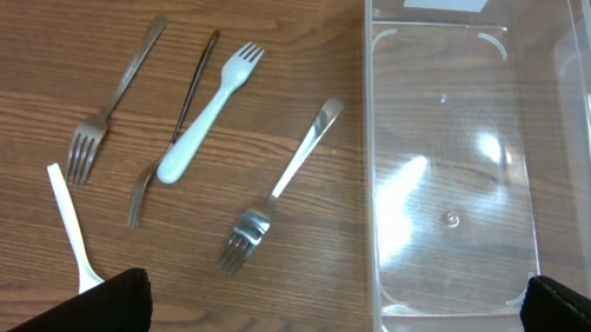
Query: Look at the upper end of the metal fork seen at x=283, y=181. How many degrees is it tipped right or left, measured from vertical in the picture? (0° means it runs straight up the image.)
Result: 34° right
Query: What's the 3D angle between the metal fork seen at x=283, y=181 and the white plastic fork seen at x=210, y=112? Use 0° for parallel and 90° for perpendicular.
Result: 3°
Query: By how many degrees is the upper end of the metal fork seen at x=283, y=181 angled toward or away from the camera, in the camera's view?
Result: 8° away
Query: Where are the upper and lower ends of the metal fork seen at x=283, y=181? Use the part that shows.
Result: x=338, y=99 and x=223, y=269
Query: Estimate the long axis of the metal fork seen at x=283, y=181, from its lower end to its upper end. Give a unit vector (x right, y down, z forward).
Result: (0.55, -0.82, 0.18)
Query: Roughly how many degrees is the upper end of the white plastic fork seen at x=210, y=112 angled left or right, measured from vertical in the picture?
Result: 35° right
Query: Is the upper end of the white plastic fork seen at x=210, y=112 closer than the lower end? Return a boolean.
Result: false
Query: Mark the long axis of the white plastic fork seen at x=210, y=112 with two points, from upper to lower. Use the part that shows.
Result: x=256, y=44 and x=162, y=181
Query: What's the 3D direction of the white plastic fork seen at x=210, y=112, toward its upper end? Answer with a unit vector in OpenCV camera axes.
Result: (0.51, -0.85, 0.16)
